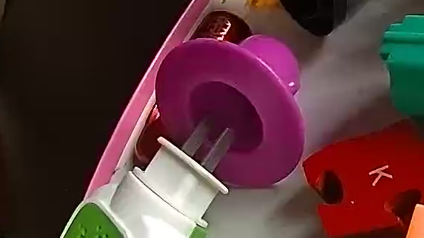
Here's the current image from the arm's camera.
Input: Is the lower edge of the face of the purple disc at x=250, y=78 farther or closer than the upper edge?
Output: farther
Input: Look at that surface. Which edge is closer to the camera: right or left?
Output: right
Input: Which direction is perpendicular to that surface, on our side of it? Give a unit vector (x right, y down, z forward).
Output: (-0.49, 0.53, -0.69)
